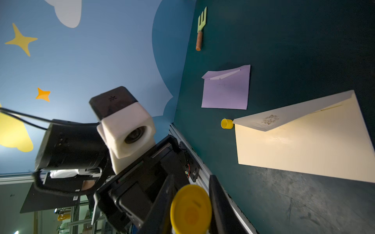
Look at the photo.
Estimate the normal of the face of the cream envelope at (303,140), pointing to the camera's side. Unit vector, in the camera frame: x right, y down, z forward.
(-0.89, -0.10, -0.45)

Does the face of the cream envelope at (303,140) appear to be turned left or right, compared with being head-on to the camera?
left

